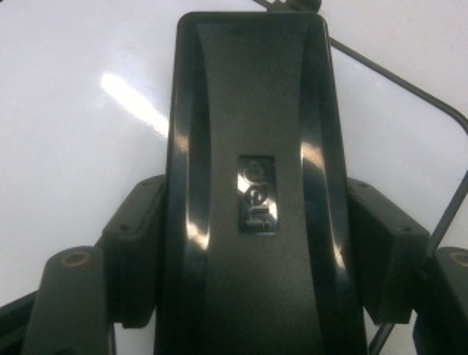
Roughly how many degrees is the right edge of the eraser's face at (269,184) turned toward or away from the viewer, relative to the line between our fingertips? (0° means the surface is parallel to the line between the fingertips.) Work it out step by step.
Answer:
Normal (right, down, forward): [0.01, -0.25, -0.97]
Line between the fingertips: [1.00, 0.01, 0.04]
Result: toward by 2°
